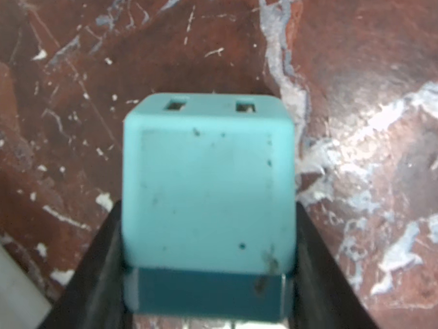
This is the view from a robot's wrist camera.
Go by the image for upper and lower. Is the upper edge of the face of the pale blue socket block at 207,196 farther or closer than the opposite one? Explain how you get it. Normal (right, down, forward): (-0.05, 0.32, -0.95)
Result: closer
